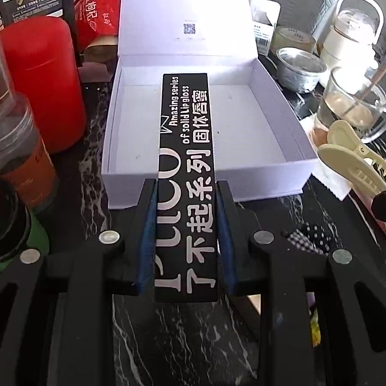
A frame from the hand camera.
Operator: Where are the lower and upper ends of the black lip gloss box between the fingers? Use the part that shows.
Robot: (183, 302) and (187, 72)
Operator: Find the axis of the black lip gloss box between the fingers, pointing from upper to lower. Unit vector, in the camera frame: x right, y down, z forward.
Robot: [0.00, 0.95, -0.31]
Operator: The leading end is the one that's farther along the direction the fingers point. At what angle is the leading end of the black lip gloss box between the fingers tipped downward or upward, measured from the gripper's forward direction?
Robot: Upward by 41°.
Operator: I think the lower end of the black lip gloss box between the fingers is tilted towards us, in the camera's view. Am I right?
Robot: Yes.
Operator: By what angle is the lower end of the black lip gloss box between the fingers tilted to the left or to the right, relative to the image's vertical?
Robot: To the left by 1°.
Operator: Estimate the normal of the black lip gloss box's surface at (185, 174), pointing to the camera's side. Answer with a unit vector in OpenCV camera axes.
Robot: [-0.01, -0.31, -0.95]
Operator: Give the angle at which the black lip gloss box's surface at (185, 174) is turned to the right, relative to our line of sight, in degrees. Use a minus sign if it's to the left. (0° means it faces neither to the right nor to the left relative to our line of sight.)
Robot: -2
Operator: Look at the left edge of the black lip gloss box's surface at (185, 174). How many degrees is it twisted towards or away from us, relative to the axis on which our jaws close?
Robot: Away from us by 3°.
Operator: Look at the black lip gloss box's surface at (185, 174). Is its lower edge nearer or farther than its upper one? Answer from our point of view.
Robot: Nearer.
